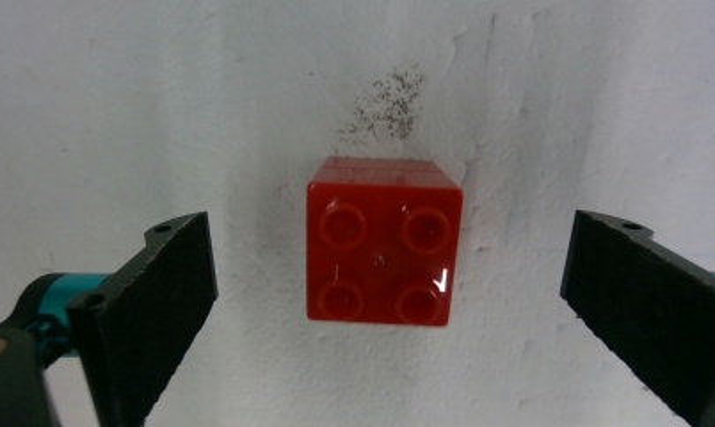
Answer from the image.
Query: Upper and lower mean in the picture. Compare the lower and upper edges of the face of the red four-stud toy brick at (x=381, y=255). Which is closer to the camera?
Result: the upper edge
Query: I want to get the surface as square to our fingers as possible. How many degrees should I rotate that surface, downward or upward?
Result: turn it 3° downward
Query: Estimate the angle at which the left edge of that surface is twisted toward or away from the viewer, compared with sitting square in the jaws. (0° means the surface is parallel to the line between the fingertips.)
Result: 2° away from the viewer
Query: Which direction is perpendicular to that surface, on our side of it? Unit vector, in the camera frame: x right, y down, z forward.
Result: x=0.00, y=0.24, z=-0.97
